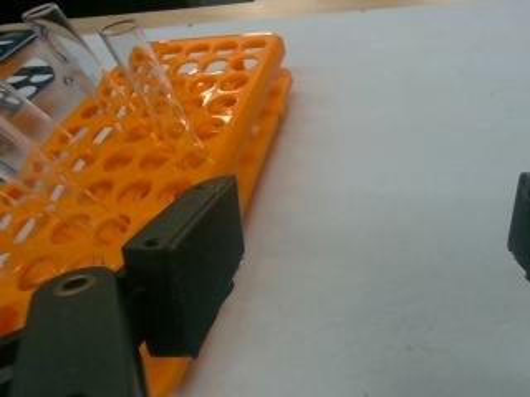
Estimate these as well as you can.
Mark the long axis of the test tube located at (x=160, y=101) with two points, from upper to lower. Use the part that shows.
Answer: (x=115, y=23) and (x=197, y=167)
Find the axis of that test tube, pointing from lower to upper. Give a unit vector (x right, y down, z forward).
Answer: [-0.26, -0.65, -0.72]
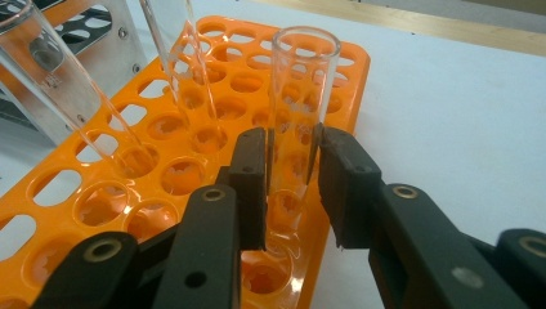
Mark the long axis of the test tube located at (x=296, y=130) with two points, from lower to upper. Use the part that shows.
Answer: (x=282, y=228) and (x=311, y=27)
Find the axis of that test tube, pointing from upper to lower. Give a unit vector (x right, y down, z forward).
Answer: [-0.09, 0.86, 0.50]
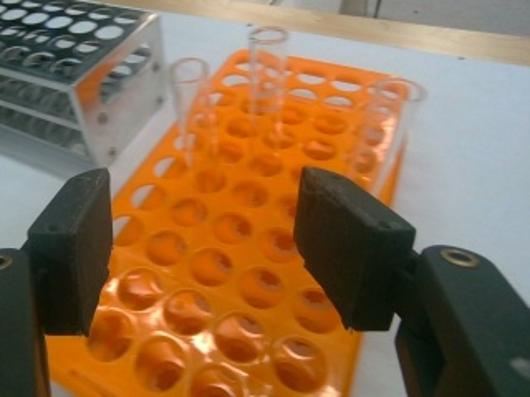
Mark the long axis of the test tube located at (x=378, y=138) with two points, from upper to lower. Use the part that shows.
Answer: (x=392, y=78) and (x=366, y=194)
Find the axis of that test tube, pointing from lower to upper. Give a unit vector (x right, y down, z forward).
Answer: [0.31, -0.71, 0.64]
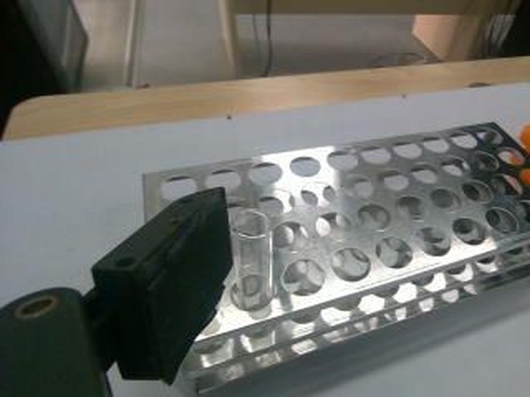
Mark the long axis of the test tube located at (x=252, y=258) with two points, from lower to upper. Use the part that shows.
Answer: (x=254, y=310) and (x=251, y=209)
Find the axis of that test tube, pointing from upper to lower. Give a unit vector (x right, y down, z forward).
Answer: [0.05, 0.76, -0.65]
